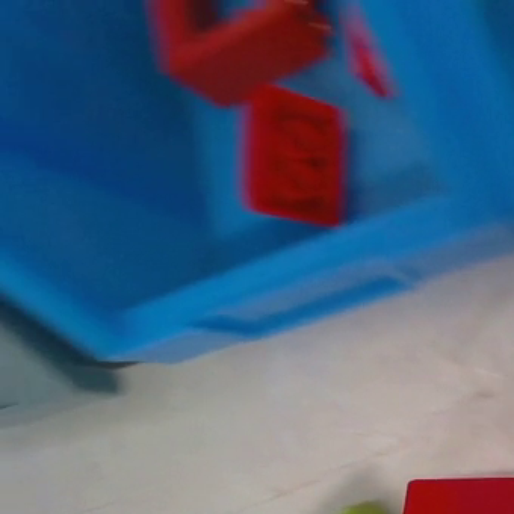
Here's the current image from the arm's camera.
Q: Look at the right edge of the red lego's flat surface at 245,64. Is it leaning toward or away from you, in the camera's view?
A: Away.
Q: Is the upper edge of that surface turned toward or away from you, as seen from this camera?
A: Toward.
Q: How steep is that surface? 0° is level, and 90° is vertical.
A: 87°.
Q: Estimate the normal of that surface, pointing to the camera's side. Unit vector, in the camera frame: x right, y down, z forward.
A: [0.15, 0.90, -0.42]
